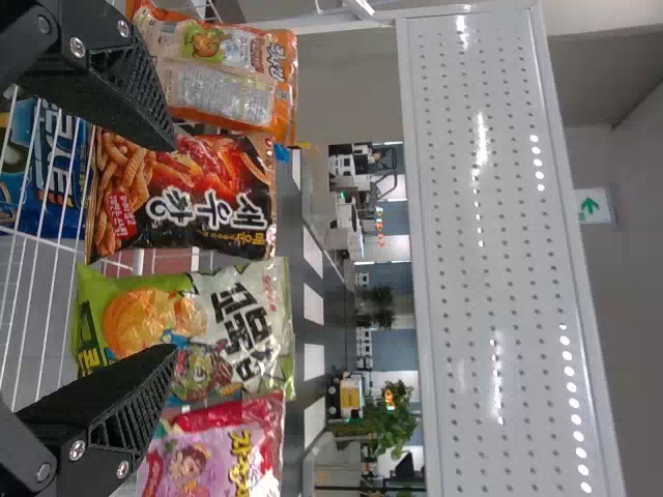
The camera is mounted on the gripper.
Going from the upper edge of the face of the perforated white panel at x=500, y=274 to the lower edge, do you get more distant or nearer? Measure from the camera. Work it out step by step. Normal (right, down, forward): x=-0.12, y=-0.23, z=-0.97
Result: nearer
